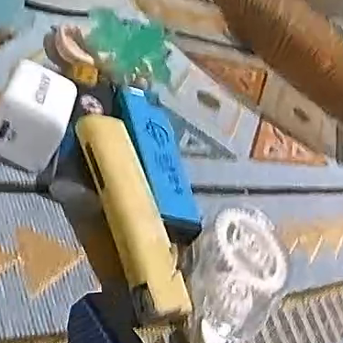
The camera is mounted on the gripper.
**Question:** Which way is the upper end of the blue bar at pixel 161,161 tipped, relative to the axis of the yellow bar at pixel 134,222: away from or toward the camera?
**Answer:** Away.

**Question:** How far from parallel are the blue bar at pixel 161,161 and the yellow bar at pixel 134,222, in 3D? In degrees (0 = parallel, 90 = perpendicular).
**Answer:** 18 degrees.

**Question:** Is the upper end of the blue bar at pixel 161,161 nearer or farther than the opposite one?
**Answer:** Farther.

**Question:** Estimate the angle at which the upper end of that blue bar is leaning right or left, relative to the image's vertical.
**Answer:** 21 degrees left.

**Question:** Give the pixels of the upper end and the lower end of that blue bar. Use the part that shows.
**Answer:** 129,83 and 189,239

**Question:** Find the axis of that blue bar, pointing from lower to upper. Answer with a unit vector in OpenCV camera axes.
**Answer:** [-0.31, -0.75, 0.58]

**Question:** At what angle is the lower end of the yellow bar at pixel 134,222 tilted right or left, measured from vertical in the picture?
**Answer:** 20 degrees right.

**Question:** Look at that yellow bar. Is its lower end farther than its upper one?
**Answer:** Nope.

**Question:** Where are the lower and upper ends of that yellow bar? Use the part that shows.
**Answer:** 172,332 and 91,113

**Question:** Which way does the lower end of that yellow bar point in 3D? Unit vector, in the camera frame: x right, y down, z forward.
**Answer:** [0.40, 0.87, -0.31]

